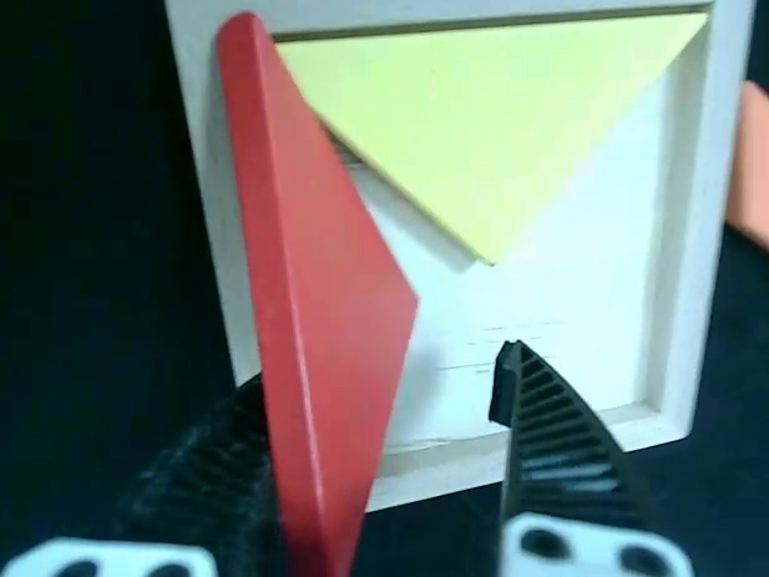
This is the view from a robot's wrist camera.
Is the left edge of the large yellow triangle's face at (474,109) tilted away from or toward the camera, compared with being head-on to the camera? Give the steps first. Normal (right, down, forward): x=0.28, y=0.32, z=-0.91
Result: Toward
